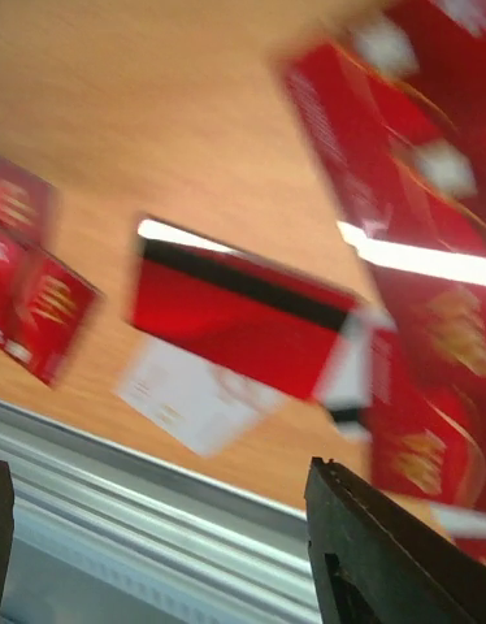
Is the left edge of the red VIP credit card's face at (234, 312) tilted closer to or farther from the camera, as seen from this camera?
farther
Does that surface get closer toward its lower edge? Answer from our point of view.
no
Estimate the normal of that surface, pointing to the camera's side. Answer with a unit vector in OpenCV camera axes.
x=-0.33, y=0.53, z=-0.78
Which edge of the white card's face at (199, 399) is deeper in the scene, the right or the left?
left
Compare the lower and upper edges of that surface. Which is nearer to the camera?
upper
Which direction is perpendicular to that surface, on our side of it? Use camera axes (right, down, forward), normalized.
x=-0.32, y=0.55, z=-0.77
